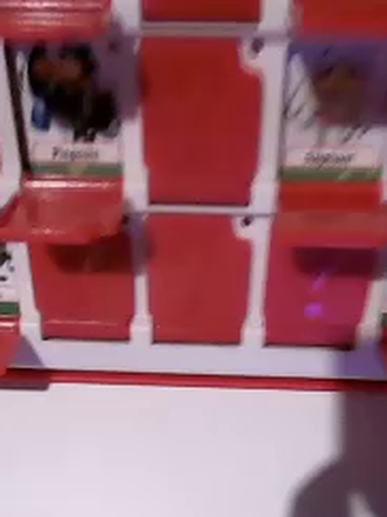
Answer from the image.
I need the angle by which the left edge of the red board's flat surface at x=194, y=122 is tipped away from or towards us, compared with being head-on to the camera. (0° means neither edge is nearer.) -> away from us by 2°
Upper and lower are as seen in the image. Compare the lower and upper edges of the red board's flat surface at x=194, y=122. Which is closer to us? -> the upper edge
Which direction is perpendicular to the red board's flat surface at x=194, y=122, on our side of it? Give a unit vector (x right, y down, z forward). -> [-0.03, 0.41, -0.91]
